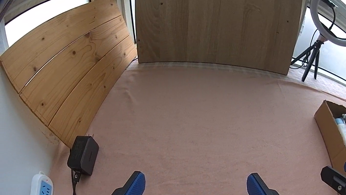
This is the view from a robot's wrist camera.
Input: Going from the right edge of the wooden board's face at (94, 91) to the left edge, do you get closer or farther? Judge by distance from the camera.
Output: closer
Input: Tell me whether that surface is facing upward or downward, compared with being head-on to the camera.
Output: up
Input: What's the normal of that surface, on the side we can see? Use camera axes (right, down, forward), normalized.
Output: (0.94, -0.15, -0.31)
